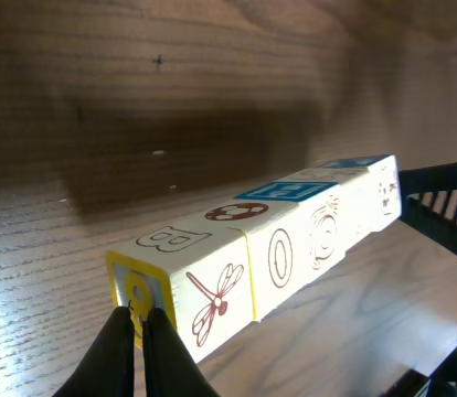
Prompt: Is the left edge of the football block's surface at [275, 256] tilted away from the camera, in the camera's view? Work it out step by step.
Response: Normal (right, down, forward): x=0.76, y=0.04, z=-0.65
Result: Nope.

